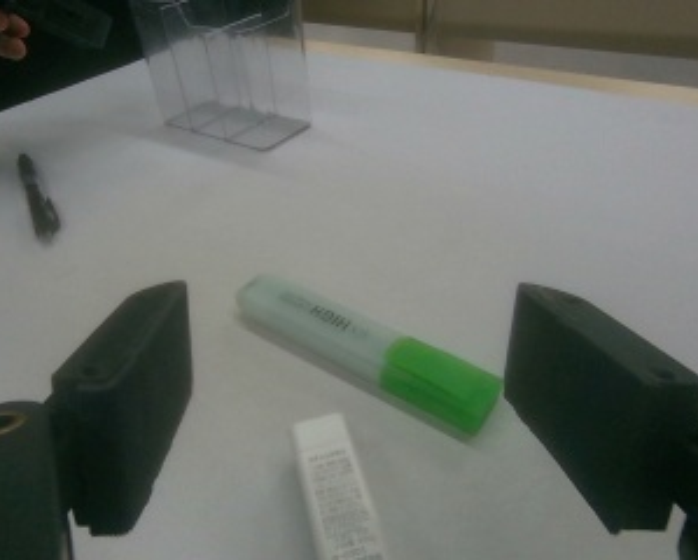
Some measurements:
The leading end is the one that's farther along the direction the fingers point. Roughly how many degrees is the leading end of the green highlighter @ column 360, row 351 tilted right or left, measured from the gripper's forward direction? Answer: Left by 51°
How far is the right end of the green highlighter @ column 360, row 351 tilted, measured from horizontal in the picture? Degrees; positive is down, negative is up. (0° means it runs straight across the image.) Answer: 26
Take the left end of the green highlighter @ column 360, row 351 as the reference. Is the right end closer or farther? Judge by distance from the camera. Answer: Closer
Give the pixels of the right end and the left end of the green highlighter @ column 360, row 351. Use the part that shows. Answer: column 490, row 414 and column 240, row 291
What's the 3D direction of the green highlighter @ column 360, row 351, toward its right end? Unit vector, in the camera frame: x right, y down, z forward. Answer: [0.81, 0.33, -0.47]
